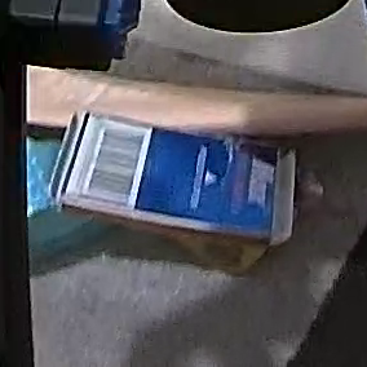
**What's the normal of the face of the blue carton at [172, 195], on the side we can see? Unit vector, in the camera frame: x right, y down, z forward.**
[0.12, -0.42, -0.90]

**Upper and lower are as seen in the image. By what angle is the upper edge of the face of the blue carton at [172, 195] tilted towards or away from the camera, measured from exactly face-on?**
Away by 24°

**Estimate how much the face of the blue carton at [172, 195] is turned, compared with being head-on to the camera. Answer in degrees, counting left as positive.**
-7

